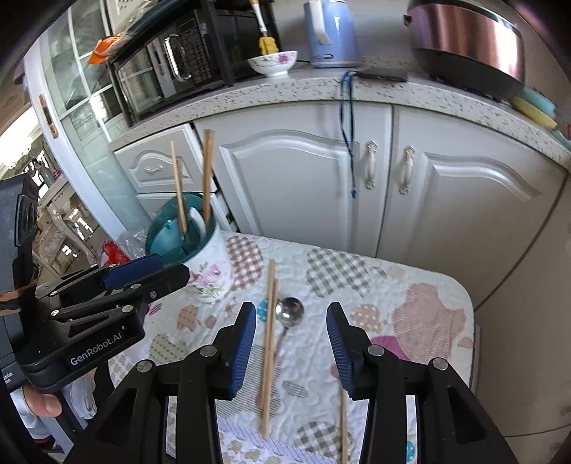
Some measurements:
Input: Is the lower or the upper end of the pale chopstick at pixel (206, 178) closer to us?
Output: Upper
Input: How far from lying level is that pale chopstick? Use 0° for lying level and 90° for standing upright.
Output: 66 degrees
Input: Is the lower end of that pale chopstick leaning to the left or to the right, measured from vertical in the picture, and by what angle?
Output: 1 degree left
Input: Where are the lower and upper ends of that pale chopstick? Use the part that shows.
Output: (207, 227) and (209, 129)
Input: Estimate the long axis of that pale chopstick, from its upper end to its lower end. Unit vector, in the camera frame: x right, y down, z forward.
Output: (-0.16, 0.84, 0.52)
